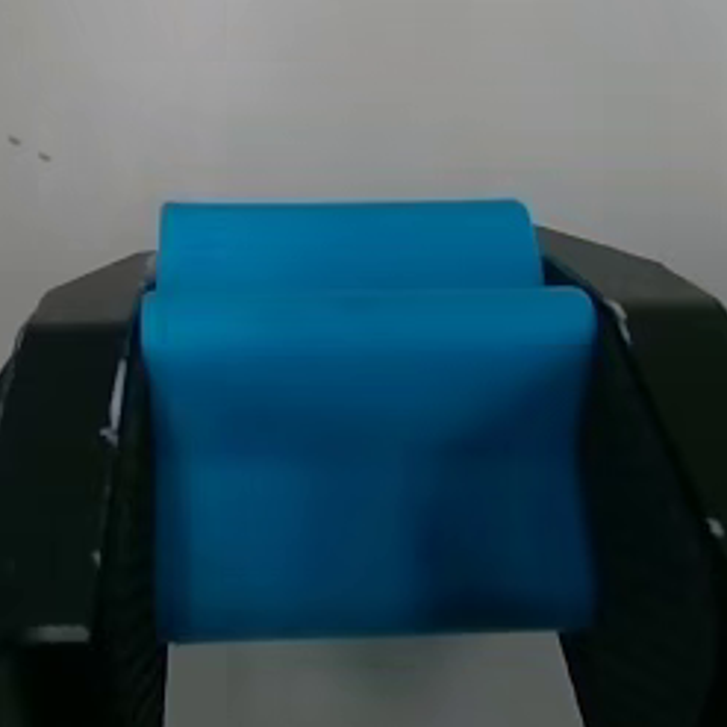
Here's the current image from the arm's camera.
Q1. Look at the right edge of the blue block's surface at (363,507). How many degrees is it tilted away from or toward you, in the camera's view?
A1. away by 6°

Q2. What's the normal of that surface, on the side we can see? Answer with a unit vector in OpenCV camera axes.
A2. (0.10, 0.04, -0.99)

